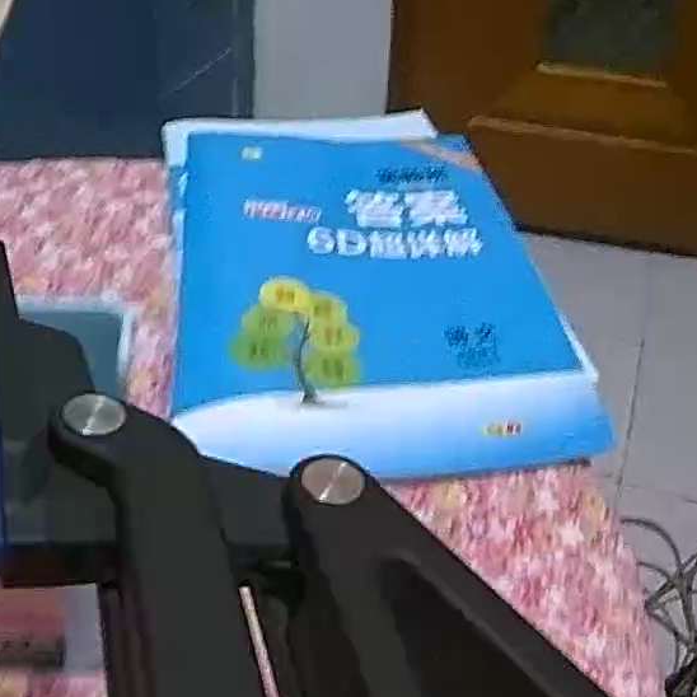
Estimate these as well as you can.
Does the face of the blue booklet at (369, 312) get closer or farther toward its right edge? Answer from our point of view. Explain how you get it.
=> Normal (right, down, forward): (0.20, -0.75, -0.64)
Result: Farther.
